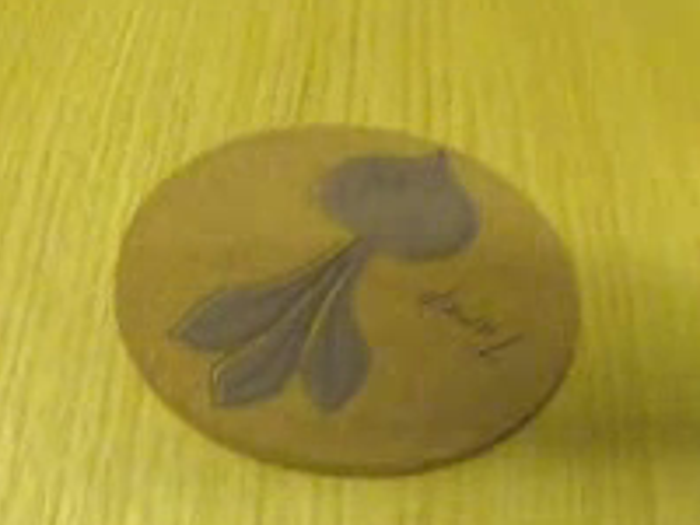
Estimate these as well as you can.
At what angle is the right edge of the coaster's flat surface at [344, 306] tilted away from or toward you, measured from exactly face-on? Away by 7 degrees.
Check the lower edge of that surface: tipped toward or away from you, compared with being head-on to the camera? Toward.
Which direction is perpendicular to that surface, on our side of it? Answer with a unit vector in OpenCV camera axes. [0.11, -0.60, -0.79]
